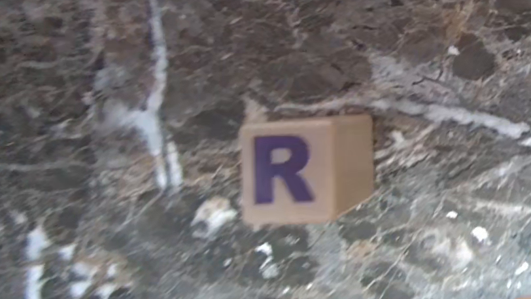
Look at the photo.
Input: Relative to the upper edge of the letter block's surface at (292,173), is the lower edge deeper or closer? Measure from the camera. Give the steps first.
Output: Normal (right, down, forward): [-0.56, 0.10, -0.83]
Result: deeper
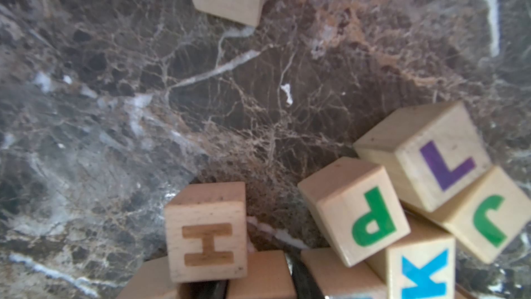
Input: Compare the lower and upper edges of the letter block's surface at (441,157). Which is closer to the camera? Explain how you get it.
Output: Normal (right, down, forward): [0.09, 0.08, -0.99]
Result: upper
